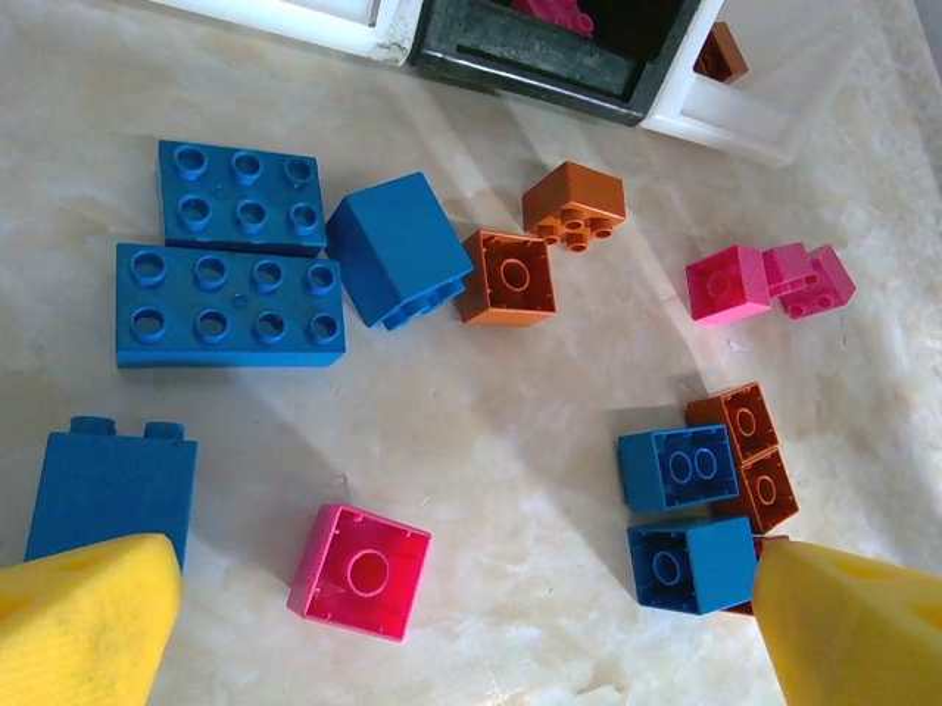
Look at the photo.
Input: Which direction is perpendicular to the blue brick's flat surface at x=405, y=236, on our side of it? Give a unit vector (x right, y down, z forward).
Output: (0.51, -0.23, -0.83)
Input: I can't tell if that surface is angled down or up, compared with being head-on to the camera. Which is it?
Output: Up
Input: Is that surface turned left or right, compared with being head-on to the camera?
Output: Right
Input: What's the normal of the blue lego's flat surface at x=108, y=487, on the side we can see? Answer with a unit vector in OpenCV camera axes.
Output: (0.47, -0.24, -0.85)
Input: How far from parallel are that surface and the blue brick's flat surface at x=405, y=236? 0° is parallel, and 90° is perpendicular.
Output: 2°
